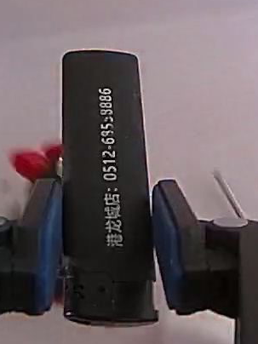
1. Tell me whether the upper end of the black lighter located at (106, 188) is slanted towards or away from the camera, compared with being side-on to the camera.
Away
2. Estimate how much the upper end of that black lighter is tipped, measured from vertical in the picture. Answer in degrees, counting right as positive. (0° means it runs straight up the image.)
-4
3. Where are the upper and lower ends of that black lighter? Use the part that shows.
(96, 49) and (116, 326)
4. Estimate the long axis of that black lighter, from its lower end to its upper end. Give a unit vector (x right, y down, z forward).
[-0.08, -0.89, 0.45]
